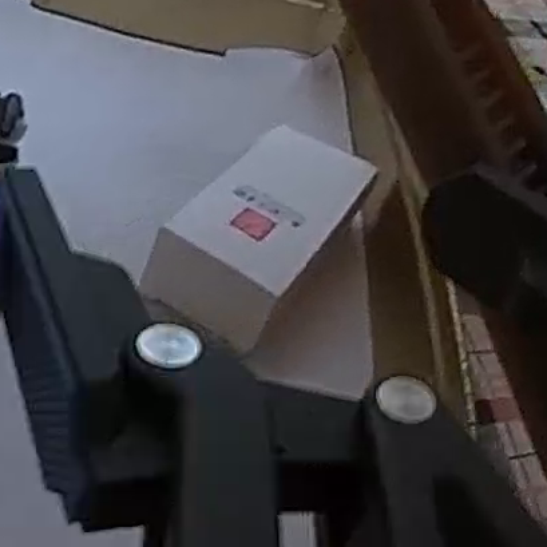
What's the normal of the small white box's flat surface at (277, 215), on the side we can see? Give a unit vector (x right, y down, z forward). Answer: [0.29, -0.71, -0.64]
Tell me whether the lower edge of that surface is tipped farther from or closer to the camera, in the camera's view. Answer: closer to the camera
